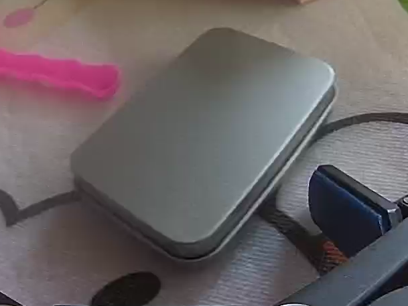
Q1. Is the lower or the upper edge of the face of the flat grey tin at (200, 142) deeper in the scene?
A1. The upper edge

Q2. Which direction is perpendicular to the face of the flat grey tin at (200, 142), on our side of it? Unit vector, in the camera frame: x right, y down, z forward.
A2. (-0.08, -0.60, -0.80)

